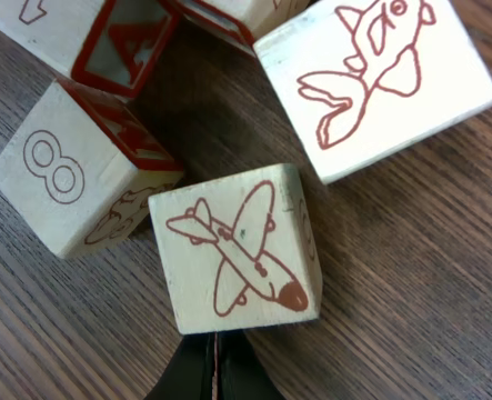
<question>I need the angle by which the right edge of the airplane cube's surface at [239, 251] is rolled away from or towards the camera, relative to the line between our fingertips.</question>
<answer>towards by 16°</answer>
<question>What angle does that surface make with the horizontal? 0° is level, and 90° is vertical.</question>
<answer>1°</answer>
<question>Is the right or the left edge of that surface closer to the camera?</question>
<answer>right</answer>
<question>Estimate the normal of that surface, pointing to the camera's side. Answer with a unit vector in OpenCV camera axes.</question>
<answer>[-0.20, 0.07, -0.98]</answer>
